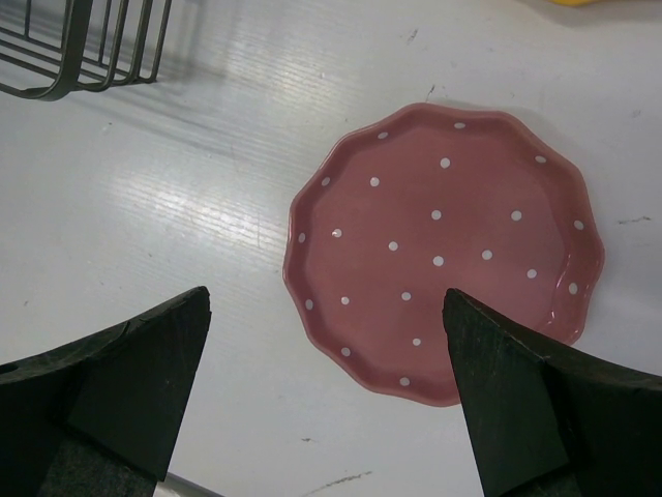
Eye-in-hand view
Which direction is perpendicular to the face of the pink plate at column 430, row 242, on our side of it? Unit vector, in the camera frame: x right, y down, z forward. [-0.20, 0.22, -0.95]
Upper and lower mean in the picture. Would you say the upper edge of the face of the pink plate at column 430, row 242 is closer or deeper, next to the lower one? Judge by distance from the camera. Closer.
